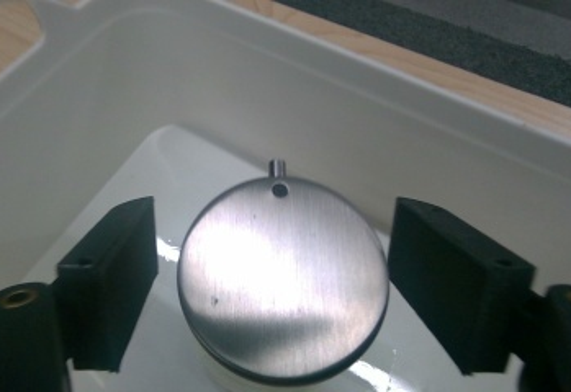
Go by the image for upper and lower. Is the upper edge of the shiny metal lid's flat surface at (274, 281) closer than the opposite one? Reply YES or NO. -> NO
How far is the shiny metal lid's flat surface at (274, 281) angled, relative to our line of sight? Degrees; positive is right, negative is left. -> 3
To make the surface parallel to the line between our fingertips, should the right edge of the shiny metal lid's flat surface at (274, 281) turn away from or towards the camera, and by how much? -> Turn it away from the camera by 2 degrees.
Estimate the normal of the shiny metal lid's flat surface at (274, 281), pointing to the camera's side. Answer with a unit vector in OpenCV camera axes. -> [0.08, -0.46, -0.89]
